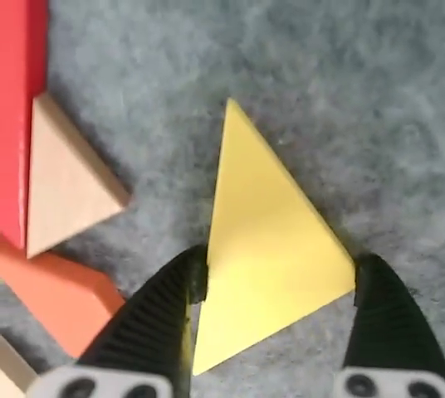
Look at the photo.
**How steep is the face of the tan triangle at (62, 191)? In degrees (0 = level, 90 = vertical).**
1°.

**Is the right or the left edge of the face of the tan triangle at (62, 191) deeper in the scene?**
The left edge.

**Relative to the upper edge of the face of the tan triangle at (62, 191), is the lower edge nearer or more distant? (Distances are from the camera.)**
More distant.

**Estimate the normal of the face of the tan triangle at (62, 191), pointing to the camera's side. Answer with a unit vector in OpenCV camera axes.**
[-0.12, 0.45, -0.89]

